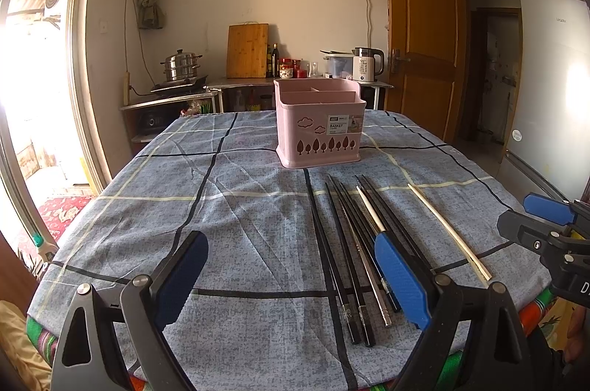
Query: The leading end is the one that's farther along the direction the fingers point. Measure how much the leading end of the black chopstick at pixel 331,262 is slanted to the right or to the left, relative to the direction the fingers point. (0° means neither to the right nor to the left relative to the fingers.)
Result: Left by 7°
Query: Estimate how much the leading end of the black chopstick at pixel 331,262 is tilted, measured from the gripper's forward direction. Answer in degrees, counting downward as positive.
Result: -14
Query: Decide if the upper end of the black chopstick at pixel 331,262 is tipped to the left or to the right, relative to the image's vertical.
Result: Left
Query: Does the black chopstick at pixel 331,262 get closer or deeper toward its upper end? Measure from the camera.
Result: Deeper
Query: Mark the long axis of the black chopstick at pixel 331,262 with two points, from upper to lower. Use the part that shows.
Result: 304,180 and 357,343
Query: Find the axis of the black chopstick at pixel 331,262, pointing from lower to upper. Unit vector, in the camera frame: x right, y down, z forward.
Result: [-0.14, -0.58, 0.80]
